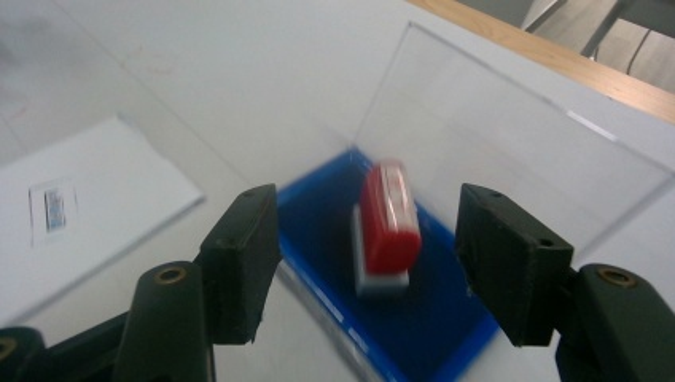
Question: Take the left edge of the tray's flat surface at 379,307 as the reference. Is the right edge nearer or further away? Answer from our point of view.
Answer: further away

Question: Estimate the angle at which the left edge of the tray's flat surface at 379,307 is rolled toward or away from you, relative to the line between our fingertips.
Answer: toward me by 4 deg

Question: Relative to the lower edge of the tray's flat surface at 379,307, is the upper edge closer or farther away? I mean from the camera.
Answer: farther away

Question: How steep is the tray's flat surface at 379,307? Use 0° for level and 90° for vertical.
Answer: 1 deg

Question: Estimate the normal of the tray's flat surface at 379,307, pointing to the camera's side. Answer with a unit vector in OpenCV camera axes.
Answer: x=0.07, y=-0.60, z=-0.80

